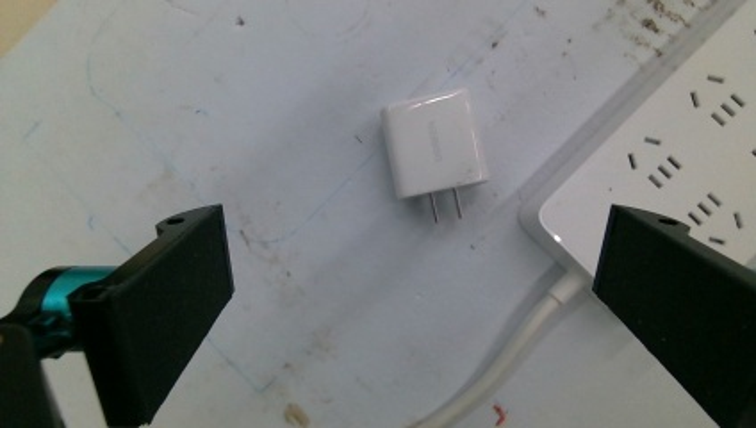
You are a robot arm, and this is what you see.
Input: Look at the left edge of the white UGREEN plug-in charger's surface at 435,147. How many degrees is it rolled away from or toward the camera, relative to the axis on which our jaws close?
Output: away from the camera by 5°
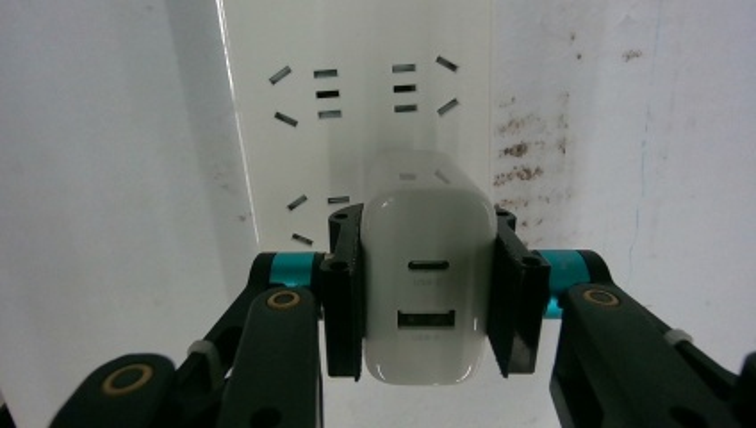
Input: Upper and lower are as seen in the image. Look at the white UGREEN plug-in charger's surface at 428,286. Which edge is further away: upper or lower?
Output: the lower edge
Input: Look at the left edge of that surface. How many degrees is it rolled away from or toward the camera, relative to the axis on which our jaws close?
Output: toward the camera by 1°
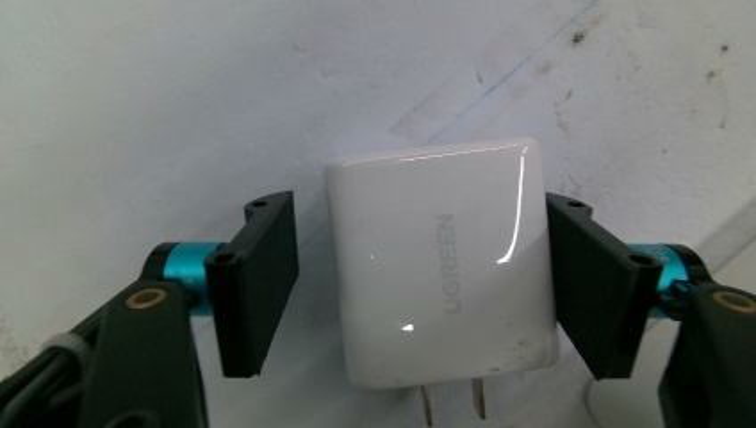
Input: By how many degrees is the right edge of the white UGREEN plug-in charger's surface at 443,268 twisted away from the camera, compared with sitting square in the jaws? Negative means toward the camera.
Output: 2
